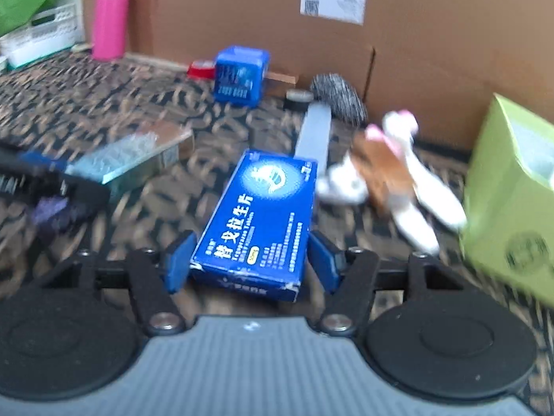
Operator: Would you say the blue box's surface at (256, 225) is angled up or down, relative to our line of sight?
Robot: Up.
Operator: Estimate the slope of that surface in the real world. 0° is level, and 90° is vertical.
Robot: 6 degrees.
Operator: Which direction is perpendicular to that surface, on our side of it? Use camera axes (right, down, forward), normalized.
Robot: (0.04, -0.70, -0.71)
